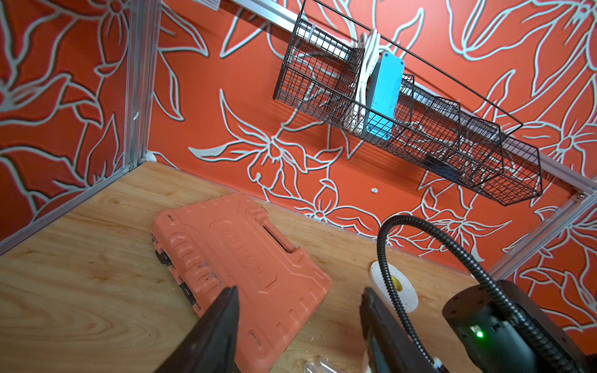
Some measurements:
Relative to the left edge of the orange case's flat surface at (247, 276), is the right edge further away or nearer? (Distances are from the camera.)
further away
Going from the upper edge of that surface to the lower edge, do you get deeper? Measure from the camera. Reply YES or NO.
NO
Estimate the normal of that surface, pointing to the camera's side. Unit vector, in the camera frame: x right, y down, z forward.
(0.39, -0.81, -0.44)
